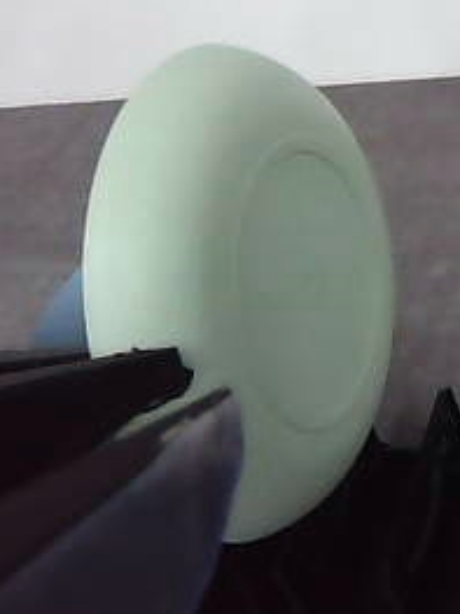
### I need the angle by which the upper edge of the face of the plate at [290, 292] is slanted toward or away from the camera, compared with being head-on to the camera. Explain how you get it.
Normal (right, down, forward): x=0.81, y=0.00, z=-0.58
Result: 0 degrees.

